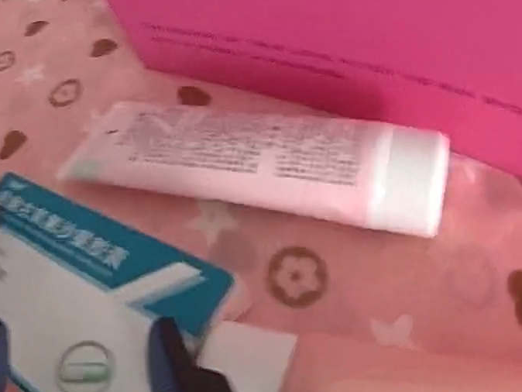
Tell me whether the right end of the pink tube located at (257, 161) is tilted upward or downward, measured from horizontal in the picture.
down
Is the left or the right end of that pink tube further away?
left
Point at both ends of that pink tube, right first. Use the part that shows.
(445, 195) and (64, 135)
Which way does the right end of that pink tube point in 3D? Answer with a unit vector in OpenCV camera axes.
[0.89, 0.17, -0.41]
